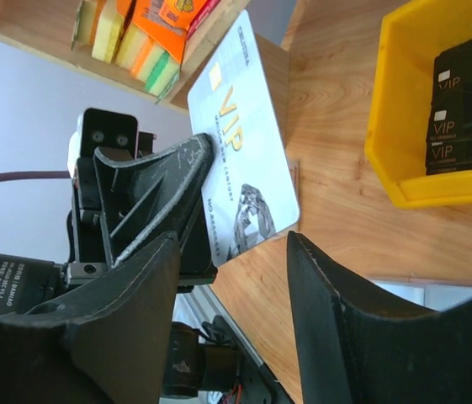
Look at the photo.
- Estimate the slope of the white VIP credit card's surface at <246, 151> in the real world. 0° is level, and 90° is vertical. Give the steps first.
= Normal (right, down, forward): x=-0.83, y=-0.04, z=-0.56
Up: x=-0.85, y=-0.26, z=-0.46
Result: 14°
